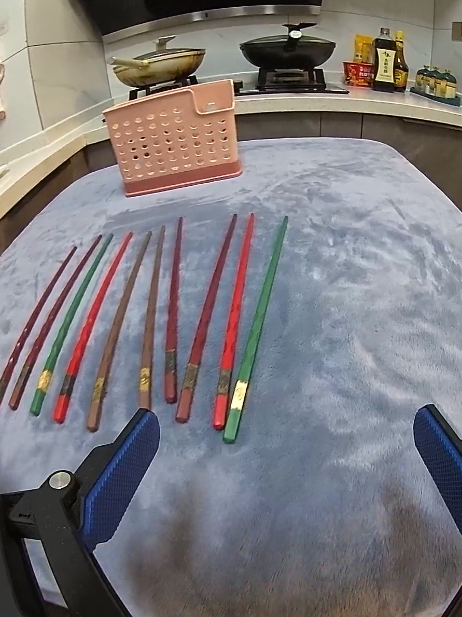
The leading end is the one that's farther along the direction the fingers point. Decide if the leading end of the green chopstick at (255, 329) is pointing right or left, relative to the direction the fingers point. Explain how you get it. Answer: Ends: upper (286, 216); lower (228, 443)
Axis, lower to upper (right, down, forward): [0.25, -0.70, 0.67]
Fingers: [0.17, -0.21, 0.96]
Result: Right
